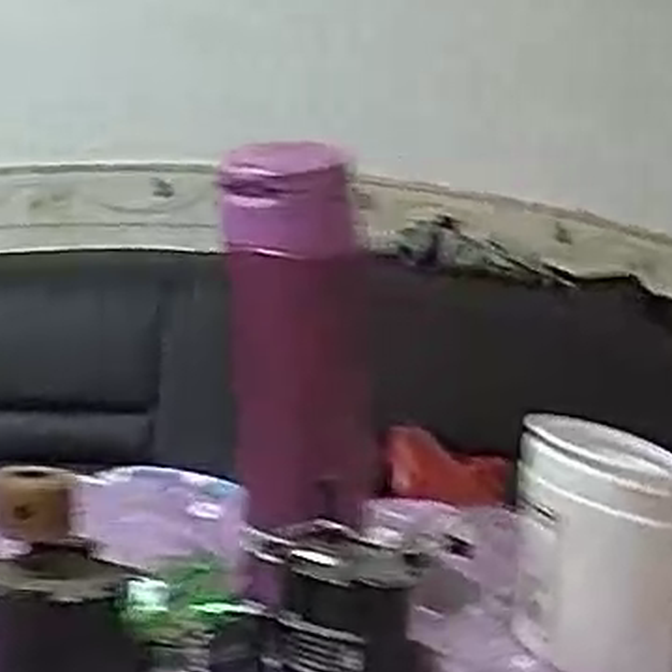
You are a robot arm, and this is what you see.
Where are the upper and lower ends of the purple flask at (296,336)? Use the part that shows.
(271,139) and (305,535)
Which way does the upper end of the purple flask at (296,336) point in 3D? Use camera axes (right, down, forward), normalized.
[0.02, -0.99, -0.14]
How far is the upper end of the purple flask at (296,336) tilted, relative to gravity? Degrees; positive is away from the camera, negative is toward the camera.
-2
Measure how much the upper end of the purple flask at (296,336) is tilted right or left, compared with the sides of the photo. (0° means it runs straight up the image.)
5° left
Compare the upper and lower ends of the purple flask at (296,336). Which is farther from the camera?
The lower end
